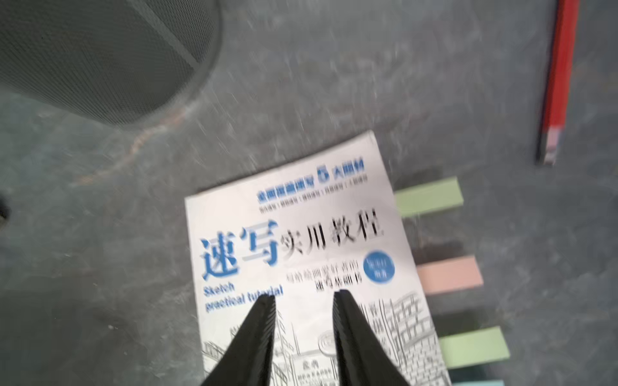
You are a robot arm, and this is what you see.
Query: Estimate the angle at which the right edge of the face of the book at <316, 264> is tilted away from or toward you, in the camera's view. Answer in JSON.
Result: {"direction": "toward", "degrees": 11}
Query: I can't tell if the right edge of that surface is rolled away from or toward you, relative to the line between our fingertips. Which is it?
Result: Toward
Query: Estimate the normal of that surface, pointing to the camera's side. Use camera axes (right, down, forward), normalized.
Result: x=-0.21, y=-0.13, z=-0.97
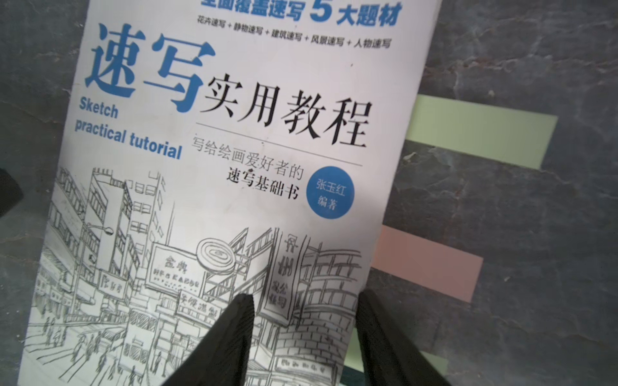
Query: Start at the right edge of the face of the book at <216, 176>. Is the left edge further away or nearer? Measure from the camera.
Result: Further away
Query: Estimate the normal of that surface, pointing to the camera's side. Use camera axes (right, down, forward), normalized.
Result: x=-0.14, y=0.05, z=-0.99
